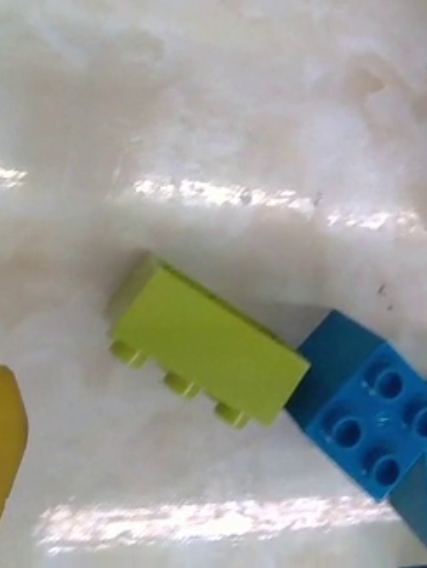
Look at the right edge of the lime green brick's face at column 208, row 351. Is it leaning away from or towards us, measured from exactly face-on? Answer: away from us
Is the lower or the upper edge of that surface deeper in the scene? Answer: the lower edge
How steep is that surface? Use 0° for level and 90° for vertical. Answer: 0 deg
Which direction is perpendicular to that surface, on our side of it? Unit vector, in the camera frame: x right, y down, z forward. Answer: x=0.17, y=0.17, z=-0.97
